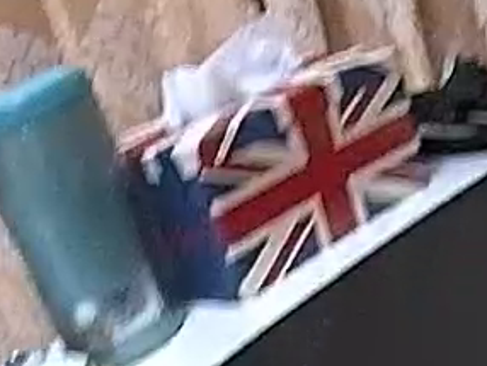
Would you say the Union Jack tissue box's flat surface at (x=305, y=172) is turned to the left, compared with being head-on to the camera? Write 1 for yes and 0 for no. 0
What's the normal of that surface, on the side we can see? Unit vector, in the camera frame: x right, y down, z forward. x=0.63, y=-0.01, z=-0.77
